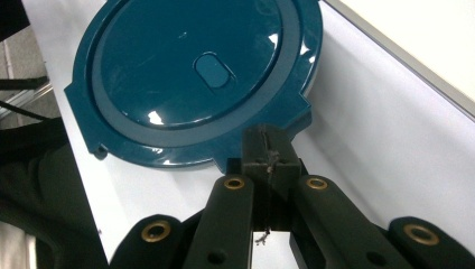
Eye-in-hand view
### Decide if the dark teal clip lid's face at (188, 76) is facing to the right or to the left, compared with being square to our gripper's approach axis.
left

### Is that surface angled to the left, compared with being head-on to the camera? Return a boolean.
true

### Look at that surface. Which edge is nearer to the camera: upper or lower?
lower

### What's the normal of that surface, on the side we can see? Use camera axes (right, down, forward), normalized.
x=-0.17, y=-0.29, z=-0.94

